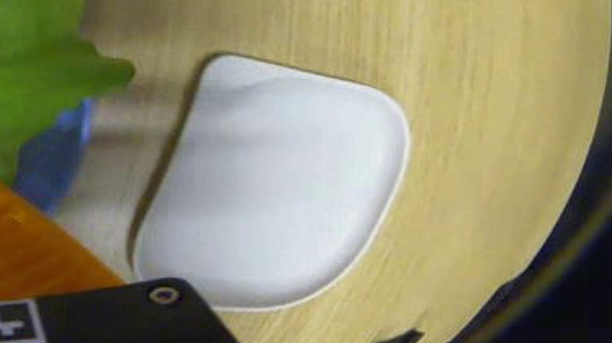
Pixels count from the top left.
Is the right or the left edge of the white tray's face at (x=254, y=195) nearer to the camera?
Left
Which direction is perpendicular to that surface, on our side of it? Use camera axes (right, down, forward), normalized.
x=0.45, y=0.14, z=-0.88
